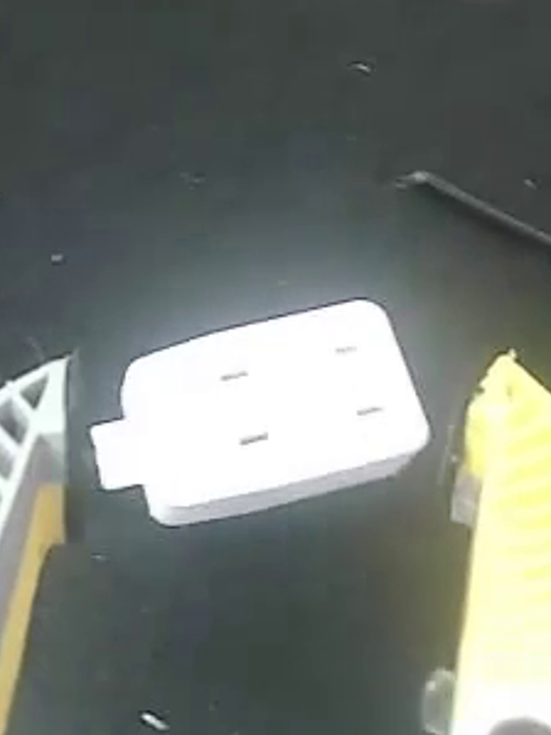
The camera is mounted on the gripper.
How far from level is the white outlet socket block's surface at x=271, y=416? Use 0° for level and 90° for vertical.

3°

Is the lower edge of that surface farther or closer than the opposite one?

closer

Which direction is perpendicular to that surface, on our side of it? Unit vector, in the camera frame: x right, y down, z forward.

(0.13, -0.35, -0.93)

